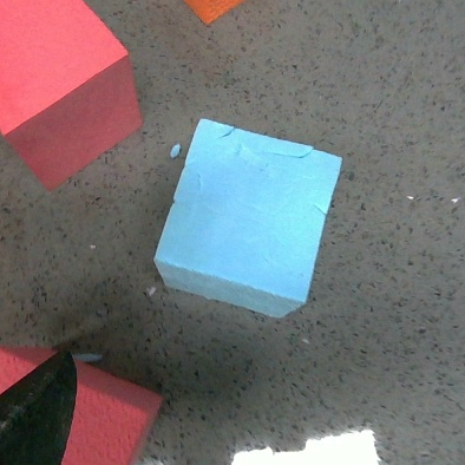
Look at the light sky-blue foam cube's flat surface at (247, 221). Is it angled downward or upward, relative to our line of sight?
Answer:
up
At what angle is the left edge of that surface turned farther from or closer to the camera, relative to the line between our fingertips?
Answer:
closer by 2 degrees
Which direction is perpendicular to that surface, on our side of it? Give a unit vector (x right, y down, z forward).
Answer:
[0.07, -0.31, -0.95]
